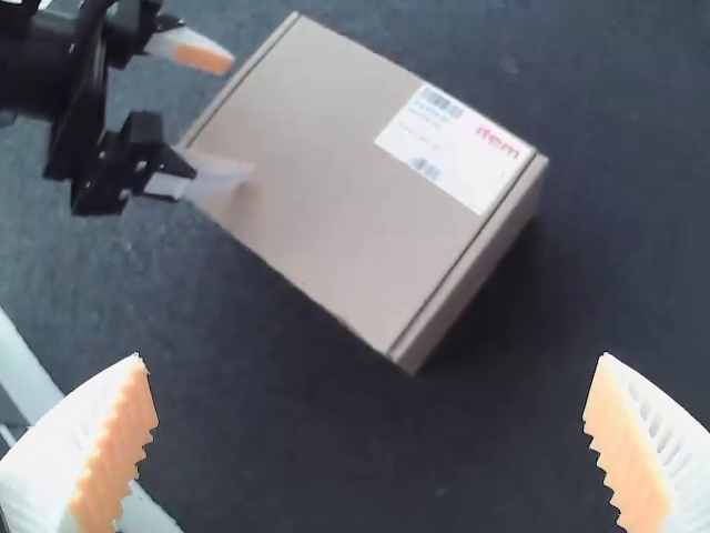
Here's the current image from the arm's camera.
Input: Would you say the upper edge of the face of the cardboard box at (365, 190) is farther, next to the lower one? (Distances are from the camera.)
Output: Yes
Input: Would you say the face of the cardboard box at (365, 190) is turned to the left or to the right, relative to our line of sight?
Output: Left
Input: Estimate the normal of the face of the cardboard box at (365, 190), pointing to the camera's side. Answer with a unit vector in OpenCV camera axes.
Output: x=-0.23, y=-0.22, z=-0.95
